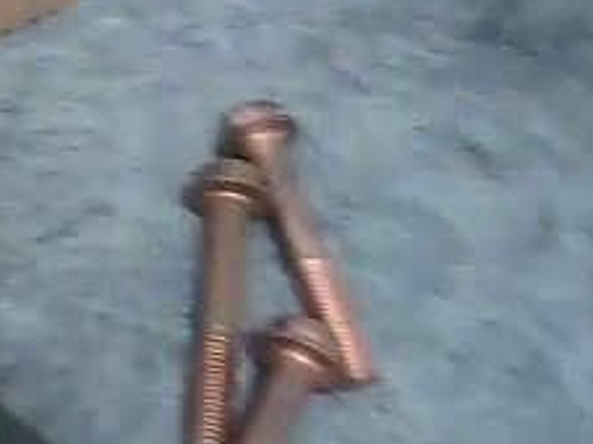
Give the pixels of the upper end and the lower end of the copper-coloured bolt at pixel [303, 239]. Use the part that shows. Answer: [246, 103] and [363, 384]
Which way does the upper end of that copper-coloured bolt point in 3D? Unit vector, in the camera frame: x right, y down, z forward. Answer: x=-0.31, y=-0.83, z=0.46
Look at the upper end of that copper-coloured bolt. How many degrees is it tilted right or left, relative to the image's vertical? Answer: 23° left
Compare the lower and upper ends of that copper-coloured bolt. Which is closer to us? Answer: the lower end
